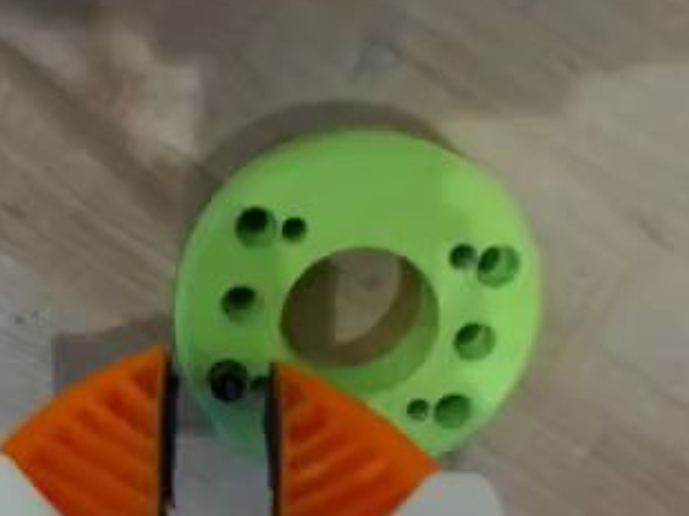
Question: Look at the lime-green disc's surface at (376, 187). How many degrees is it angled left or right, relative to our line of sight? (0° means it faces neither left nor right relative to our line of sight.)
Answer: 13° right

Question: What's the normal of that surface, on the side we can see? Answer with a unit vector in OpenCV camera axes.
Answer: (0.18, 0.20, -0.96)

